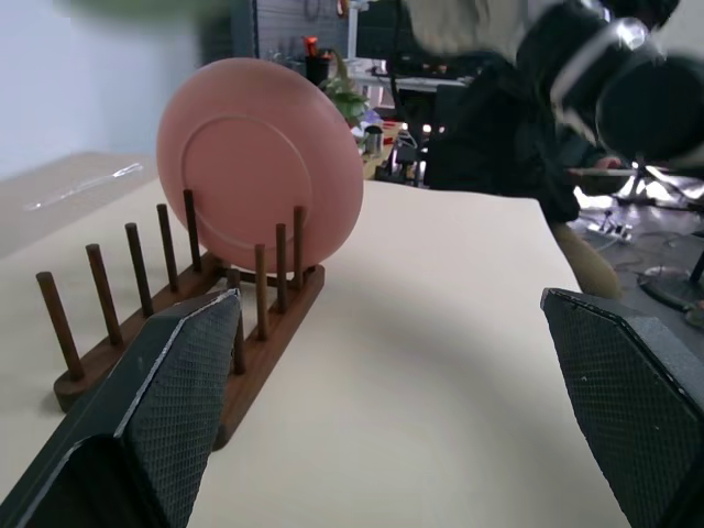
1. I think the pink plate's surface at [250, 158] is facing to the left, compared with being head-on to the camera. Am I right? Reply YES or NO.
YES
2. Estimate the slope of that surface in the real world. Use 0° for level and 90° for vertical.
90 degrees
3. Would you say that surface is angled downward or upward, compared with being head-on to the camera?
downward
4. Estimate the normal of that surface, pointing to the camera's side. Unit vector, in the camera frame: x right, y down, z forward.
(-0.21, 0.45, -0.87)
